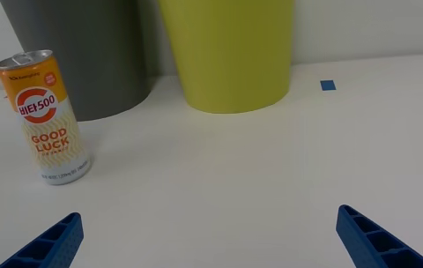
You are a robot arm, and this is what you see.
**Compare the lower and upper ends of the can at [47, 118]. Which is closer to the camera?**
the upper end

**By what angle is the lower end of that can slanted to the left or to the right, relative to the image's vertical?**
19 degrees to the right

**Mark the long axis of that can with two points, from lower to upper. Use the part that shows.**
[68, 182] and [25, 52]

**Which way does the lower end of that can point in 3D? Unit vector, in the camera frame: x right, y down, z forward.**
[0.10, 0.88, 0.47]

